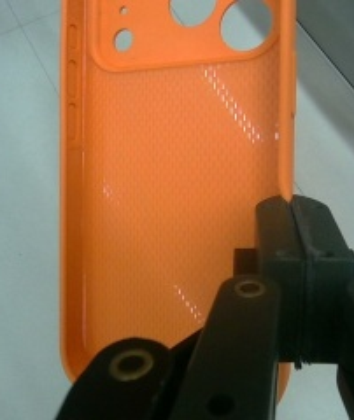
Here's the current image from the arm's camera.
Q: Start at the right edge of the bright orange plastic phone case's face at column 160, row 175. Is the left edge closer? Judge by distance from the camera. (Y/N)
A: N
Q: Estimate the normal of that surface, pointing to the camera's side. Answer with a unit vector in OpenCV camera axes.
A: [-0.41, 0.04, -0.91]
